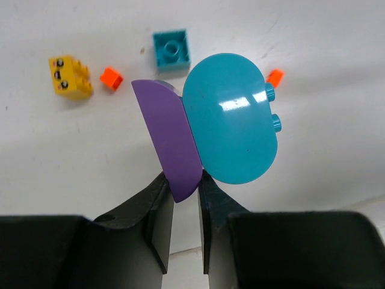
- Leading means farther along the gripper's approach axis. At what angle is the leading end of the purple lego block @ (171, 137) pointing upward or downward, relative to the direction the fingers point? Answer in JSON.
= {"direction": "up", "degrees": 59}
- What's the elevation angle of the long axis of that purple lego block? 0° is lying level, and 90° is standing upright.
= 18°.
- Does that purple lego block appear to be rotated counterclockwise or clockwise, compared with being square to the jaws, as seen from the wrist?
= CCW.
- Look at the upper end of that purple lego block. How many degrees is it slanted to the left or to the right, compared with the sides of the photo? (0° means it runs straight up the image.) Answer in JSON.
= {"direction": "left", "degrees": 20}
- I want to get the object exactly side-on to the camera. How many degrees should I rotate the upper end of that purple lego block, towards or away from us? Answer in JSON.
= {"turn": "away", "degrees": 16}
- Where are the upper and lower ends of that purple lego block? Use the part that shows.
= (149, 75) and (192, 196)
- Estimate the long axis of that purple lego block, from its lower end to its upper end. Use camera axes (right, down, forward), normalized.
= [-0.30, -0.90, -0.31]
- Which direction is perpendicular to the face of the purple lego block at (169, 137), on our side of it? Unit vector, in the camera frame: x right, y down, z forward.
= [0.02, 0.32, -0.95]
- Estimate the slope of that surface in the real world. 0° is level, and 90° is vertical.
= 19°.
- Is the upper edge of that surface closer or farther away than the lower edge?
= Closer.
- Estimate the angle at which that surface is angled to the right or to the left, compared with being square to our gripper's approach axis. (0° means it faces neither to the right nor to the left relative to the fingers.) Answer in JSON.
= {"direction": "right", "degrees": 2}
